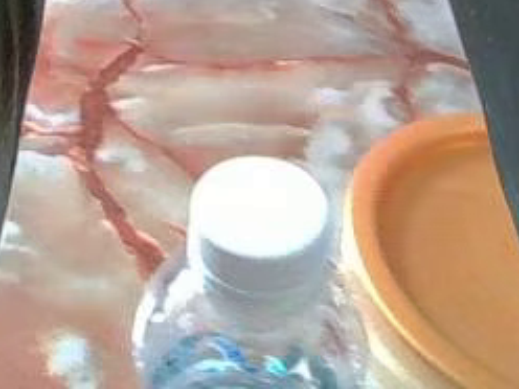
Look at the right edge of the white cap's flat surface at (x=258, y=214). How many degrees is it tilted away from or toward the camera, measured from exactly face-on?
Toward by 1 deg.
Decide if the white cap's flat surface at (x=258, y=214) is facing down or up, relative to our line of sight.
Up.
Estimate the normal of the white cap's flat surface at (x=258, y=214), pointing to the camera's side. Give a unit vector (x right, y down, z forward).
[-0.01, -0.64, -0.77]
